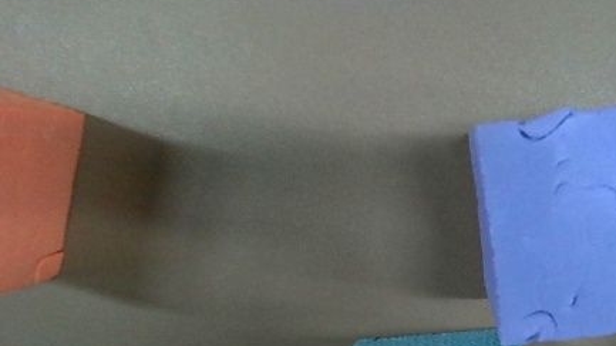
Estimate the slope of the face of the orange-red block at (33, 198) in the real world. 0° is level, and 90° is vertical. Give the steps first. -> Normal (right, down, forward): (0.95, 0.24, -0.21)
Up: (-0.26, 0.01, -0.96)
Result: 87 degrees.
